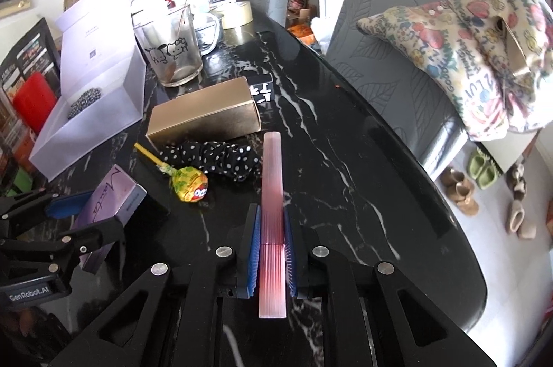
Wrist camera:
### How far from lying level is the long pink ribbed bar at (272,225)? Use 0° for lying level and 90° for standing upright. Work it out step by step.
Ends: upper (271,132); lower (273,317)
Axis, lower to upper (right, down, forward): (-0.02, -0.84, 0.54)
Up: (-0.10, -0.51, -0.85)
Result: 2 deg

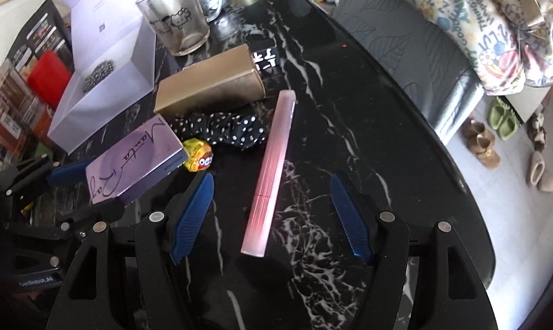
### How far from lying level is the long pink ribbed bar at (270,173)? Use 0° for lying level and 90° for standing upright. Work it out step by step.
Ends: upper (287,89); lower (252,255)
Axis, lower to upper (right, down, forward): (0.18, -0.92, 0.35)
Up: (-0.21, -0.39, -0.89)
Result: 1 deg

